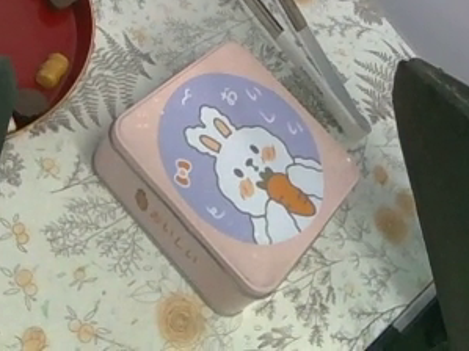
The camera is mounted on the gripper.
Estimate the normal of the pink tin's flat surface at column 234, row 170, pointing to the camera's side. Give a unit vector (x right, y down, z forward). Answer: (0.45, -0.42, -0.79)
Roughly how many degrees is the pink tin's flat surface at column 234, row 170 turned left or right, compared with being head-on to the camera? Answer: Right by 30°.
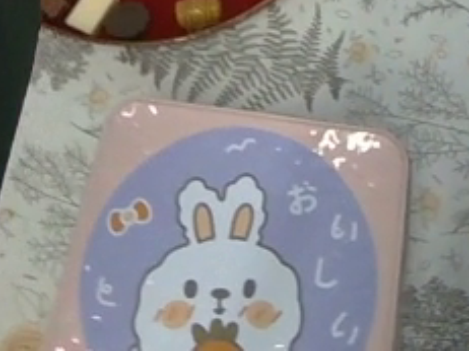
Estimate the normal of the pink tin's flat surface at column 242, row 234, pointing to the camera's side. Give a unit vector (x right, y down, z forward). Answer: (-0.15, -0.23, -0.96)
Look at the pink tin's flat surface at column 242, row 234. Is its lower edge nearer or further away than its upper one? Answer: Nearer.
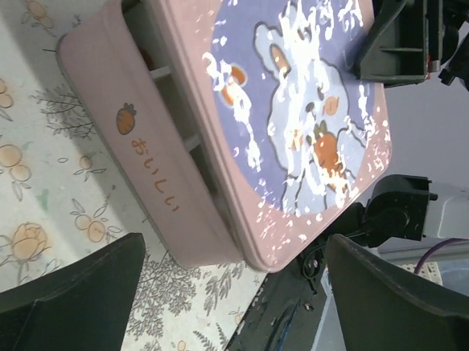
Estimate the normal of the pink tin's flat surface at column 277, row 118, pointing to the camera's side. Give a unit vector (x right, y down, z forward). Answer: (0.65, 0.05, -0.76)
